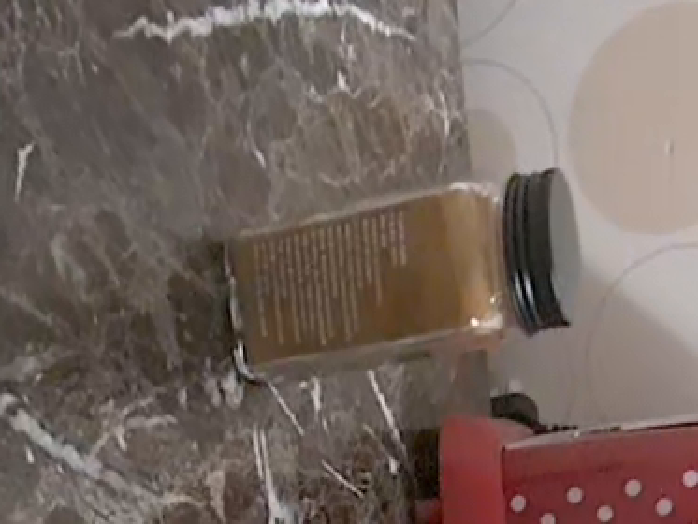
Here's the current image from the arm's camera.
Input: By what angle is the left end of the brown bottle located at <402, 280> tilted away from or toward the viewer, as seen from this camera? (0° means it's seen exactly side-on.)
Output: Away by 18°.
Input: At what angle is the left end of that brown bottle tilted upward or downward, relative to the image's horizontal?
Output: Down by 11°.
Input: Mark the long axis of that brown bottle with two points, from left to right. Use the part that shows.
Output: <233, 313> and <578, 245>
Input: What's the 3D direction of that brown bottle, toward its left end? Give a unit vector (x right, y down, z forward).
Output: (-0.93, 0.16, 0.33)
